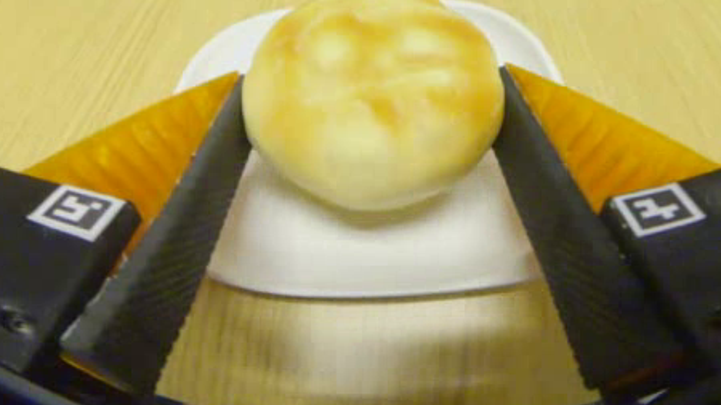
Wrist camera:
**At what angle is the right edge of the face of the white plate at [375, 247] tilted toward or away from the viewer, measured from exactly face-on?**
Toward by 3 degrees

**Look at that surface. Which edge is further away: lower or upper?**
Upper

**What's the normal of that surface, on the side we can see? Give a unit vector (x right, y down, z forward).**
x=-0.08, y=-0.32, z=-0.94

